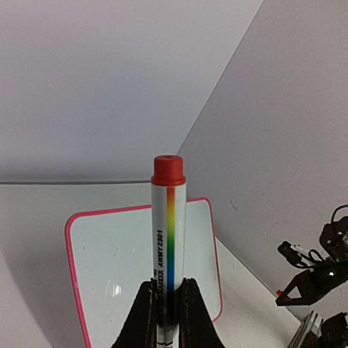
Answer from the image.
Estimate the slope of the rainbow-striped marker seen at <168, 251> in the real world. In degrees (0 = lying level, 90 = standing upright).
60°
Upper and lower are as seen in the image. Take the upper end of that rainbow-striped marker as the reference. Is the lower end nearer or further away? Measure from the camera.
further away
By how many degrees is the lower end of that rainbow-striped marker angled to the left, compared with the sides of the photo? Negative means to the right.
1
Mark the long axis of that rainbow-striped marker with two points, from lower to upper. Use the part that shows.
<167, 346> and <169, 155>
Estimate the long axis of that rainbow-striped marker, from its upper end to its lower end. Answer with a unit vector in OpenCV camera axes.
[-0.01, 0.98, 0.22]
